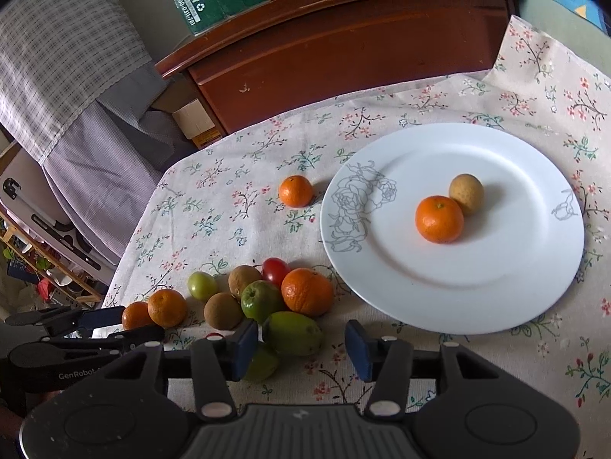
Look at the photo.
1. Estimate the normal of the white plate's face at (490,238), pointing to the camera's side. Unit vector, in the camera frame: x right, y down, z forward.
x=-0.37, y=-0.62, z=-0.69
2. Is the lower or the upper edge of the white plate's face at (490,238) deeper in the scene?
The upper edge.
